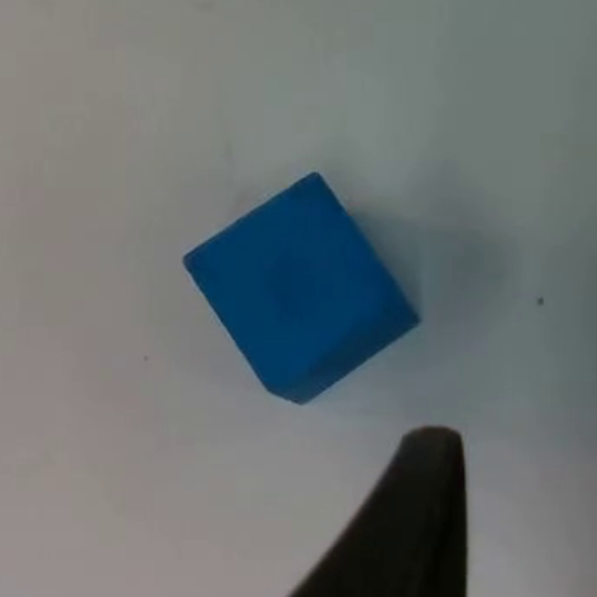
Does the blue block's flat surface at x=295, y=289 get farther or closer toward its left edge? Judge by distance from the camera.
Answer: Farther.
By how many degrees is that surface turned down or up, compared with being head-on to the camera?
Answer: 12 deg up.
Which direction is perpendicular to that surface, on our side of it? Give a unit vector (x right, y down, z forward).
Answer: (-0.24, -0.19, -0.95)
